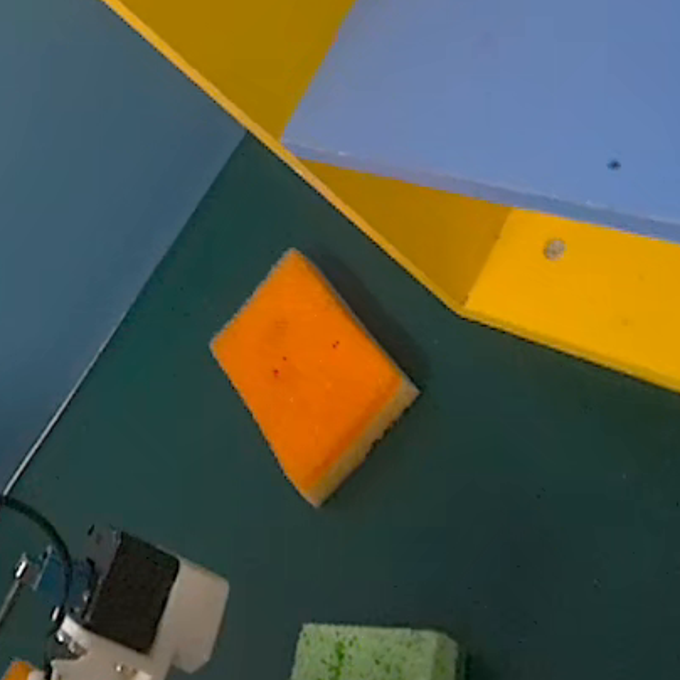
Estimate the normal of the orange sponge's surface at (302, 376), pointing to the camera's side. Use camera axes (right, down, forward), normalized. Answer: x=-0.60, y=-0.44, z=-0.67
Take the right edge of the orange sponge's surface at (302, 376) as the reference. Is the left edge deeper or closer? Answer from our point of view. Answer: deeper
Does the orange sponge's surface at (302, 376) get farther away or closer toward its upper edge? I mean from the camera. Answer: farther away
